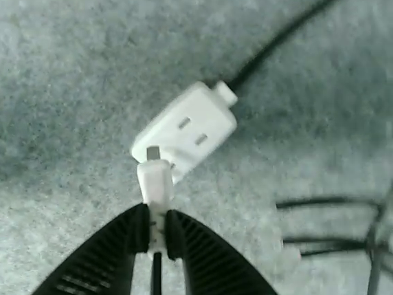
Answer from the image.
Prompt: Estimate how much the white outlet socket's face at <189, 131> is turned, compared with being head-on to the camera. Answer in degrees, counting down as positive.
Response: 19

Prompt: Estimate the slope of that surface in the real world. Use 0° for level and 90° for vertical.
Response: 3°

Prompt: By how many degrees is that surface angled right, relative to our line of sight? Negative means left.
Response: 5

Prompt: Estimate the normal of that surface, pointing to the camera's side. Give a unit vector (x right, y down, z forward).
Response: [0.10, 0.37, -0.92]

